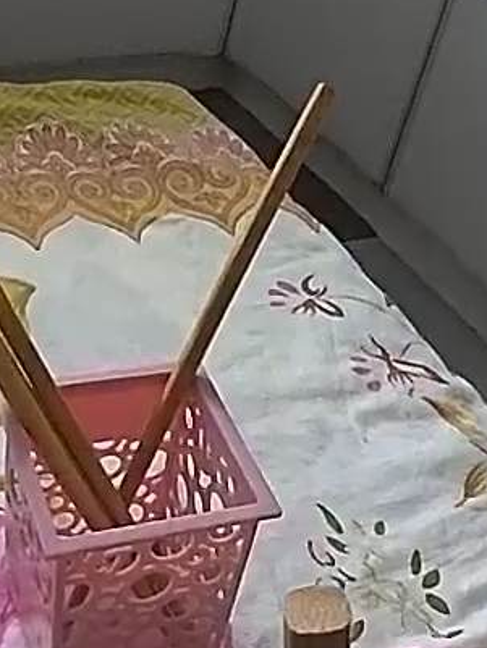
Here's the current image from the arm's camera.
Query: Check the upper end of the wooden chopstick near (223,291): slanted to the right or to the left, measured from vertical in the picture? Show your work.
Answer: Ends: upper (330,85); lower (121,501)
Result: Right
